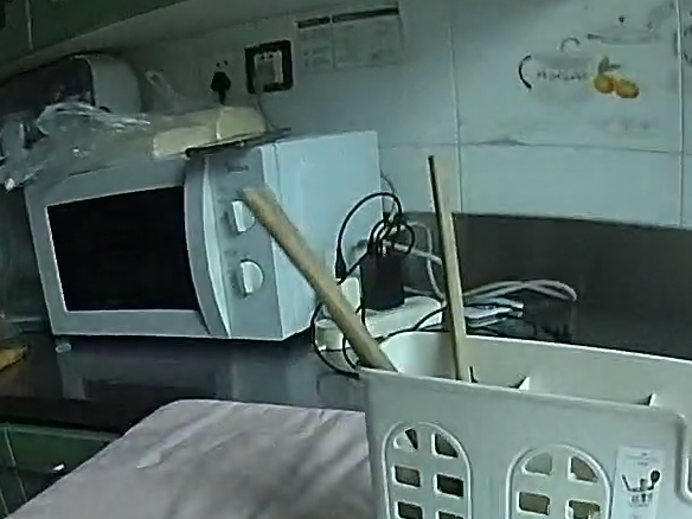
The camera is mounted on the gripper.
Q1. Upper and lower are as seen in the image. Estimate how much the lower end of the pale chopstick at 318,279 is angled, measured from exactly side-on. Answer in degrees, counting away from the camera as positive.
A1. 12

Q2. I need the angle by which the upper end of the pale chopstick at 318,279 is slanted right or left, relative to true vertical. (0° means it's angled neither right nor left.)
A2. left by 28°

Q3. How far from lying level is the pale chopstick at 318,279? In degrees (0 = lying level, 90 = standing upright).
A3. 62°

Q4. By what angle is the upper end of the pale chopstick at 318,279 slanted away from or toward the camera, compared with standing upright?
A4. toward the camera by 2°

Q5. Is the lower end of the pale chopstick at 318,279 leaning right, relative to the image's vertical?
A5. yes

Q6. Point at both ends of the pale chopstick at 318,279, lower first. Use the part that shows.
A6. 386,375 and 250,185

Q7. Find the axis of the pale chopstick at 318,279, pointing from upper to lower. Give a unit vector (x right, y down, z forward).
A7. x=0.55, y=0.81, z=0.21

